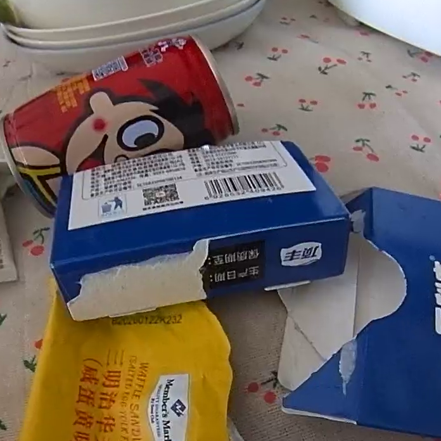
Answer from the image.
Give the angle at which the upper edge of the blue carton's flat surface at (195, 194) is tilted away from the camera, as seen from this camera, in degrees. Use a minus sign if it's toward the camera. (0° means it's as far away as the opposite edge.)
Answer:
56
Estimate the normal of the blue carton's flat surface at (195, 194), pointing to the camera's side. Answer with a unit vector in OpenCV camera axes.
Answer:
[-0.05, -0.80, -0.60]
